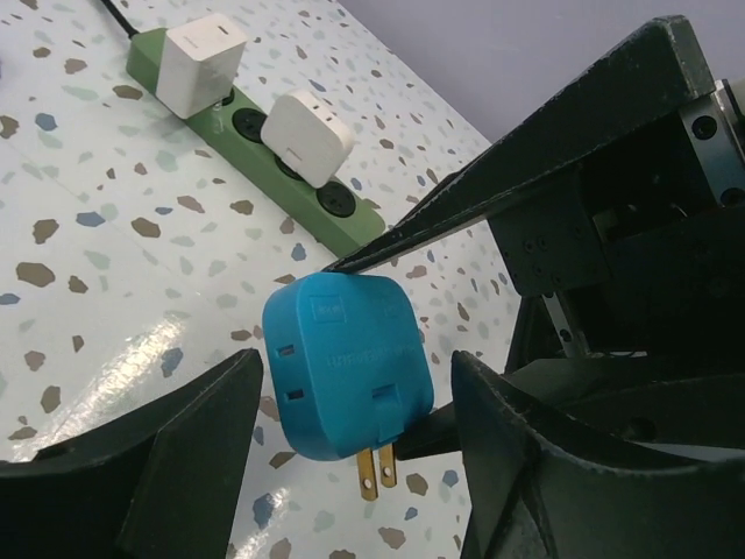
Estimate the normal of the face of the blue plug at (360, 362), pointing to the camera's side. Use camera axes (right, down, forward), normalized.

(0.75, -0.33, -0.57)

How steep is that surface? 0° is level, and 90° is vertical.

18°

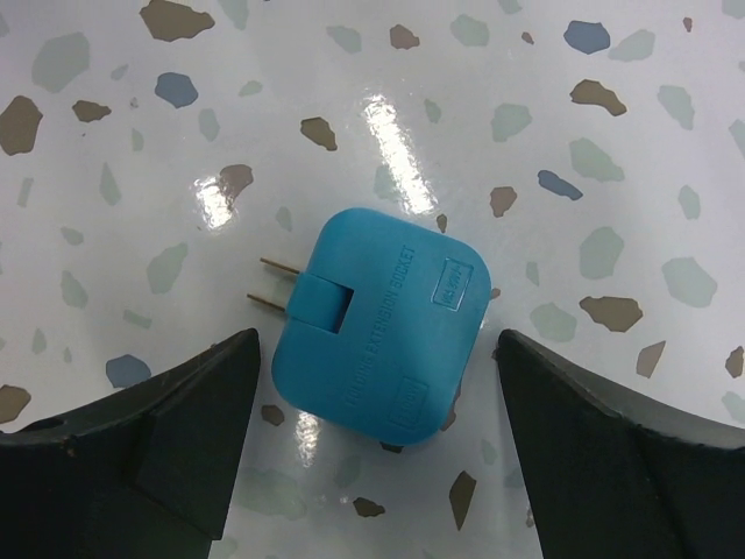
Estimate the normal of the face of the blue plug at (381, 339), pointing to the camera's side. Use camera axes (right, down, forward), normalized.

(-0.05, -0.06, -1.00)

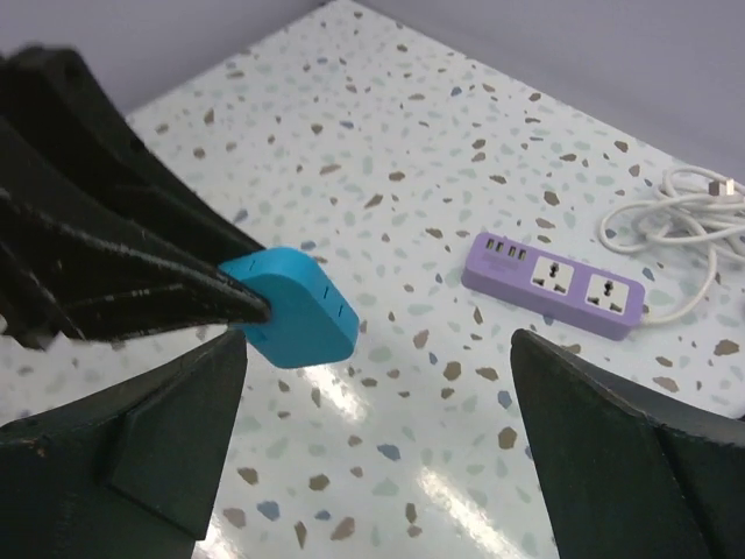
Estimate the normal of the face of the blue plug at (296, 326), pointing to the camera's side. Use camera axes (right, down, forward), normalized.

(-0.12, 0.69, -0.72)

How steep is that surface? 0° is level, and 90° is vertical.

76°

